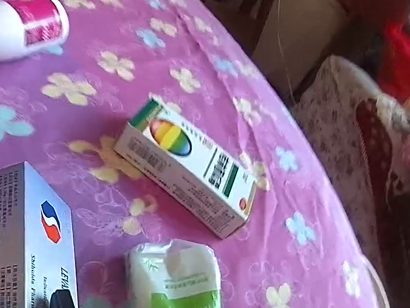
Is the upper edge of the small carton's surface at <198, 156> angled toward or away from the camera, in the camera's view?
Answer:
Away from the camera
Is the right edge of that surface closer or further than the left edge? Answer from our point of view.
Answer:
Further
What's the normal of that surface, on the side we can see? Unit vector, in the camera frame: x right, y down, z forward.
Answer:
x=0.57, y=-0.62, z=-0.54
